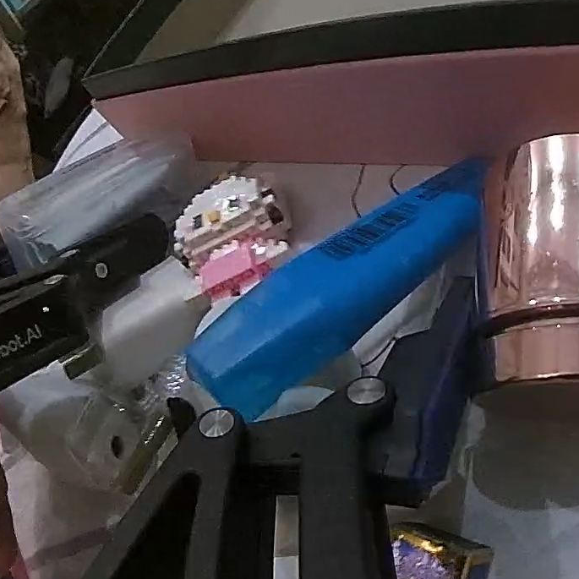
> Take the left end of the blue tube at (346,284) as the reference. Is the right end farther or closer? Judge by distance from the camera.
Farther
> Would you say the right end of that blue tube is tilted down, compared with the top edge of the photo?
No
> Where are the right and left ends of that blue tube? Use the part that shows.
(493,176) and (205,393)
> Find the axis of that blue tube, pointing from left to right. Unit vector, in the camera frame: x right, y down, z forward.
x=0.77, y=-0.53, z=0.36
